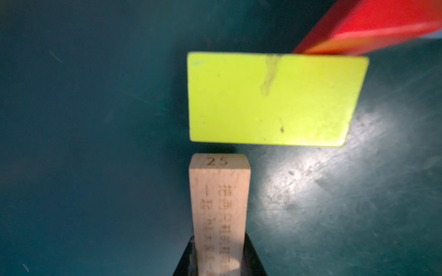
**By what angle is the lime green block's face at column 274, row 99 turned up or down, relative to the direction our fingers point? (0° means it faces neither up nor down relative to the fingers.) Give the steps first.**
Normal (right, down, forward): x=-0.06, y=0.28, z=-0.96
Fingers: x=-0.01, y=-0.42, z=0.91
Result: up by 9°

